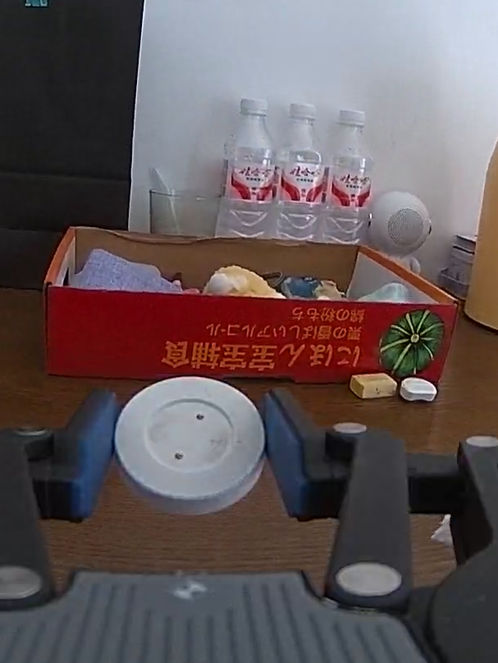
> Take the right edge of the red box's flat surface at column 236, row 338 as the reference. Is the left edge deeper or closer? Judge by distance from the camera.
closer
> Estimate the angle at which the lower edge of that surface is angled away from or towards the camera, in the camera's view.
away by 24°
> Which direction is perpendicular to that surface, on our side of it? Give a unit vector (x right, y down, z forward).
x=0.20, y=0.39, z=-0.90
